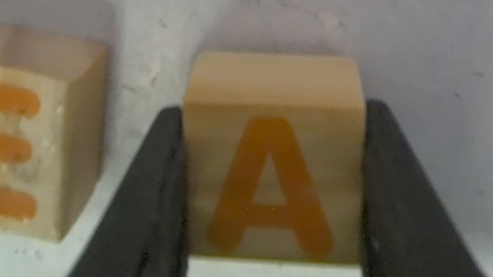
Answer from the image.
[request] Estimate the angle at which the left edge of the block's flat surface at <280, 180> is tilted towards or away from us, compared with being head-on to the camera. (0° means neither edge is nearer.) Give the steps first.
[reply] Normal (right, down, forward): (-0.10, 0.48, -0.87)
Result: away from us by 3 deg
